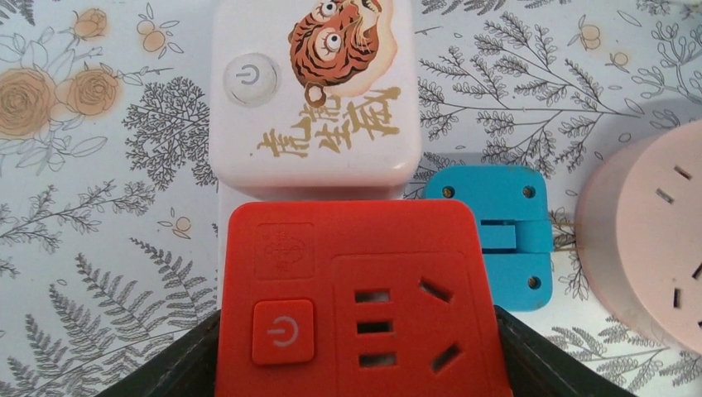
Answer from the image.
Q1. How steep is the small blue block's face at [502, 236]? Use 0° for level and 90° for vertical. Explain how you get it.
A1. Normal (right, down, forward): [-0.01, -0.12, -0.99]
Up: [-0.05, -0.13, -0.99]
Result: 2 degrees

